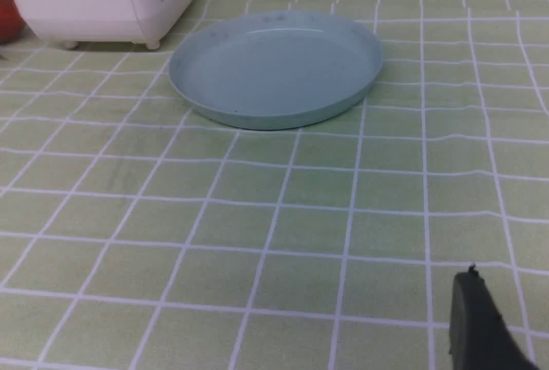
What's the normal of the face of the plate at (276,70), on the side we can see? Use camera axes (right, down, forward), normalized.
x=-0.13, y=-0.71, z=-0.69

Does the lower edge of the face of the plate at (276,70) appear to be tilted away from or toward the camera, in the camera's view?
Toward the camera.

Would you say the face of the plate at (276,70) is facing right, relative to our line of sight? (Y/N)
N

